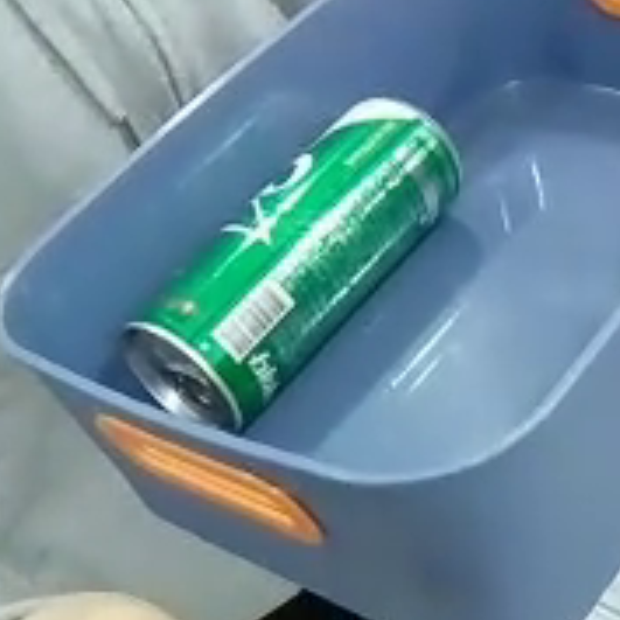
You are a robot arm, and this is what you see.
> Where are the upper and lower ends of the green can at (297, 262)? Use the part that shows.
(434, 122) and (165, 407)
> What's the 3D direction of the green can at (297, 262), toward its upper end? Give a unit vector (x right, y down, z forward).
[0.59, -0.66, 0.45]
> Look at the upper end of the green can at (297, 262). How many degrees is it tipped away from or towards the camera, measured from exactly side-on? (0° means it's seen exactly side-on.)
29 degrees away from the camera
